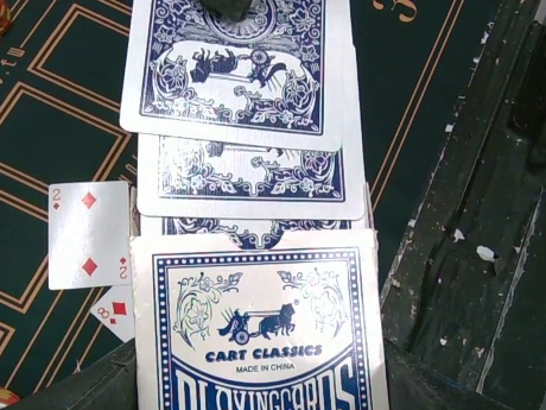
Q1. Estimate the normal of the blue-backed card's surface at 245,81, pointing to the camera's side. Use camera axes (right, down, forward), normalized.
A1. x=0.09, y=-0.30, z=-0.95

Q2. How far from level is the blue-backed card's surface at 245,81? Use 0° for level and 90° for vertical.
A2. 5 degrees

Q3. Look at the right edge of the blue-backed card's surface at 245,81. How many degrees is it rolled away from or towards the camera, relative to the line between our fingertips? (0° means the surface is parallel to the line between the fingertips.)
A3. 5 degrees away

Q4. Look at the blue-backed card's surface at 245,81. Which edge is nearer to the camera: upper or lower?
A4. lower

